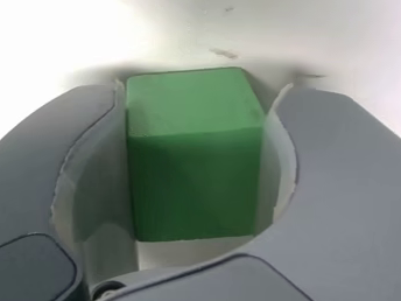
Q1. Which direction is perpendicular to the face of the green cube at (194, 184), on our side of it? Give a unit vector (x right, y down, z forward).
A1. [0.09, 0.45, -0.89]

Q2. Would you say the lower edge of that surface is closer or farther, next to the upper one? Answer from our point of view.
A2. Farther.

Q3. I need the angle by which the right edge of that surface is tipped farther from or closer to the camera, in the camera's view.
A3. 5 degrees farther from the camera.

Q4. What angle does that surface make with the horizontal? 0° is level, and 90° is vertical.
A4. 4 degrees.

